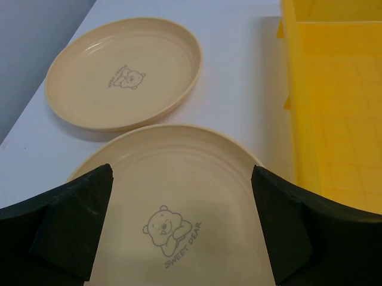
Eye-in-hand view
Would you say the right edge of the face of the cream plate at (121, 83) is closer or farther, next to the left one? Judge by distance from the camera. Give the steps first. Normal (right, down, forward): (-0.11, -0.52, -0.85)
Result: Closer
